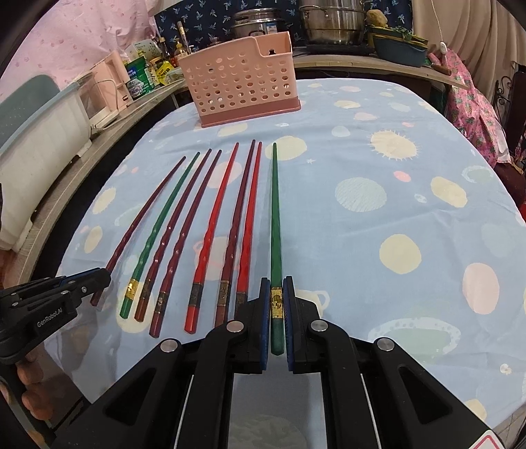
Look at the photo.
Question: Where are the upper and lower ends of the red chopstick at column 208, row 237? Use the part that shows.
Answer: column 237, row 143 and column 189, row 333

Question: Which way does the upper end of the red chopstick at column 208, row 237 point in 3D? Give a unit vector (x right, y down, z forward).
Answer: [0.08, -0.78, 0.62]

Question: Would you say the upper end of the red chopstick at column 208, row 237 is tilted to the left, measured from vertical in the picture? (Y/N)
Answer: N

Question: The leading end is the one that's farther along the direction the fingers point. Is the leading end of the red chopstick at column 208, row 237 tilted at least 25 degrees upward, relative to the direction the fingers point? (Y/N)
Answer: Y

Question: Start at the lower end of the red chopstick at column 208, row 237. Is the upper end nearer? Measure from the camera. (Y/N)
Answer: N

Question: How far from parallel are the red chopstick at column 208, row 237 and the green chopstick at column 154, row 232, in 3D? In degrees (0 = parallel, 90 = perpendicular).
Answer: 5 degrees

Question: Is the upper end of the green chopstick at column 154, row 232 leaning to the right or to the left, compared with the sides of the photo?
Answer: right

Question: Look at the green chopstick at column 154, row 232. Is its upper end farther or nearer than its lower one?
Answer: farther

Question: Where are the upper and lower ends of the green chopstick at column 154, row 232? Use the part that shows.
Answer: column 199, row 152 and column 122, row 318

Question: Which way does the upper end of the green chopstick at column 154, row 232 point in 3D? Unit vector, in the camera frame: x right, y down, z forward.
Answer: [0.15, -0.79, 0.59]

